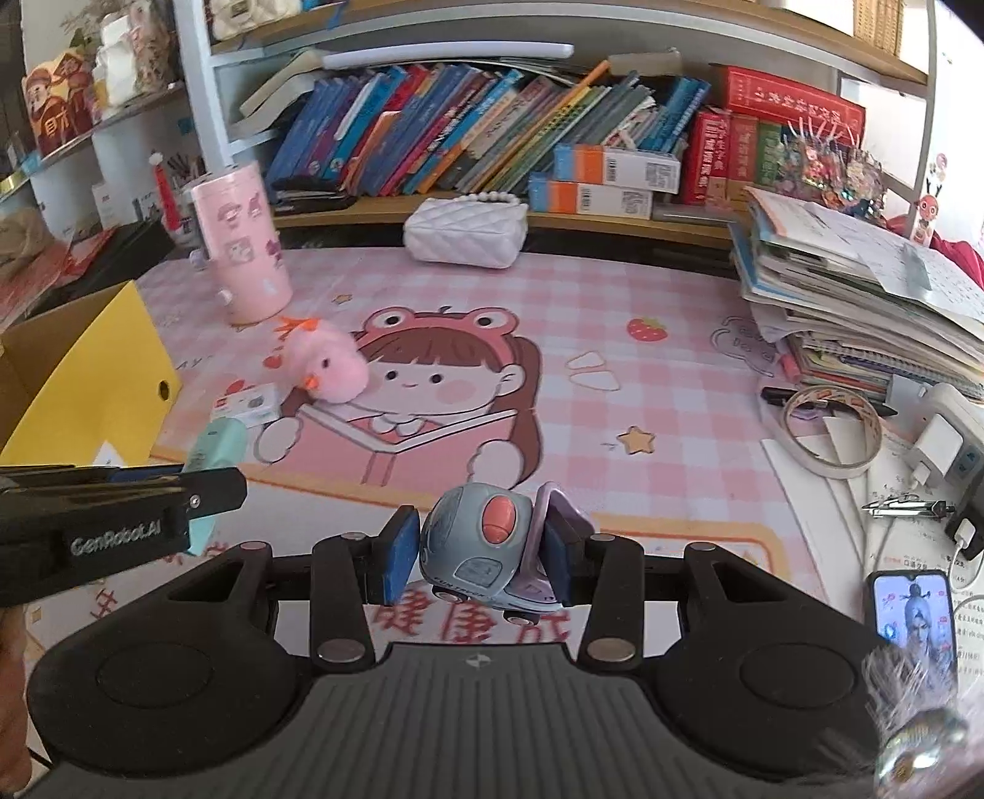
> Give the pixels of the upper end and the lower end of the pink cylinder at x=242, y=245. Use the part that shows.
x=220, y=172 and x=267, y=318
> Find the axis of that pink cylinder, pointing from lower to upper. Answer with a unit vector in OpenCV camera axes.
x=-0.05, y=-0.74, z=-0.67
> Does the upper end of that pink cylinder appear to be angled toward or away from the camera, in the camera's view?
Toward.
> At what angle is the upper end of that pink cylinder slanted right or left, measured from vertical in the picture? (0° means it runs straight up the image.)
Left by 18 degrees.
